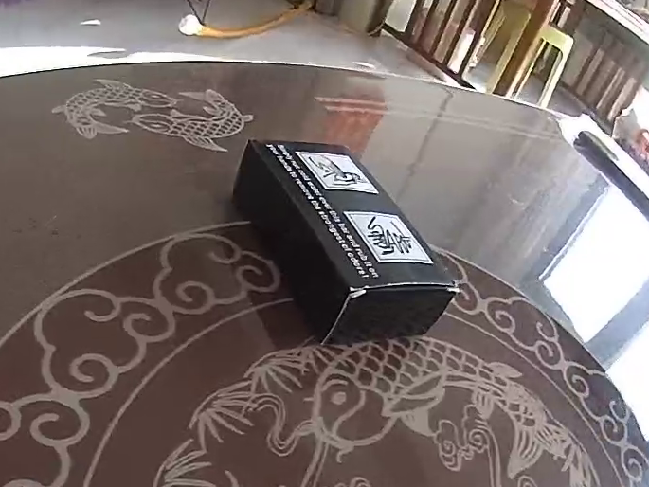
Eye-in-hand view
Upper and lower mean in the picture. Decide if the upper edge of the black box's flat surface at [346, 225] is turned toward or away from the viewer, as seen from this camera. Away from the viewer
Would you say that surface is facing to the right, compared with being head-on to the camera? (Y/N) Y
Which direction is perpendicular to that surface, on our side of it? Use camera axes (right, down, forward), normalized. (0.35, -0.74, -0.57)
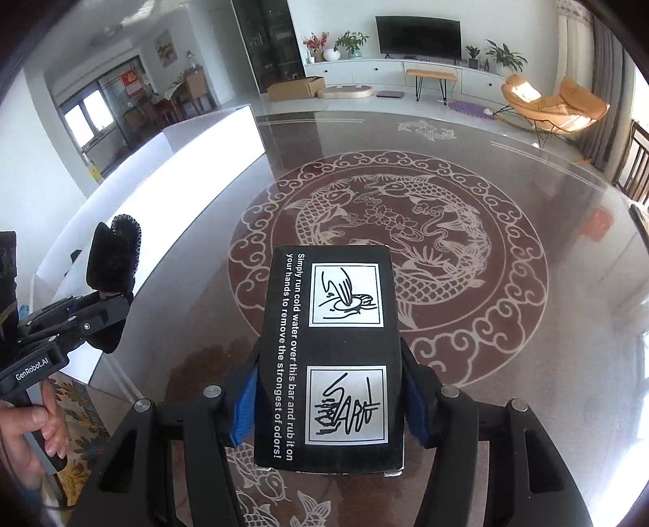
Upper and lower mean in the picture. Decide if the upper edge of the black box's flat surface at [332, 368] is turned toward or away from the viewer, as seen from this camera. Away from the viewer
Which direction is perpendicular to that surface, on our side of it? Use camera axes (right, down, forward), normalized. (-0.07, -0.54, -0.84)
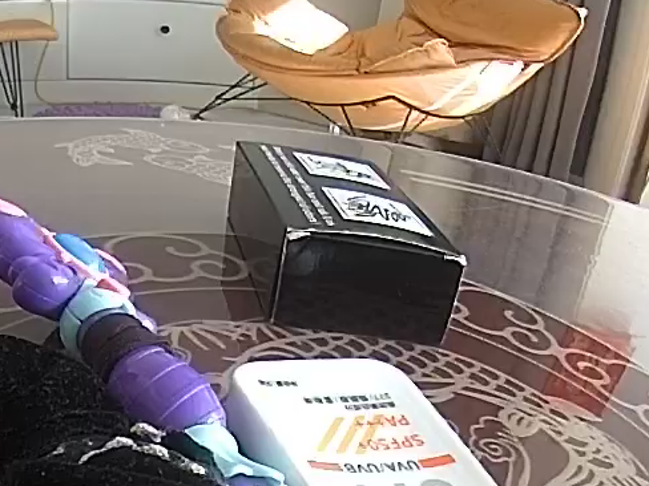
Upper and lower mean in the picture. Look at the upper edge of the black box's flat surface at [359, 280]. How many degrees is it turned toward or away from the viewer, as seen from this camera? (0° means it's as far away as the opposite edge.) Toward the viewer by 26°
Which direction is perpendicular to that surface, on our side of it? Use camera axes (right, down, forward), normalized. (0.25, 0.38, -0.89)
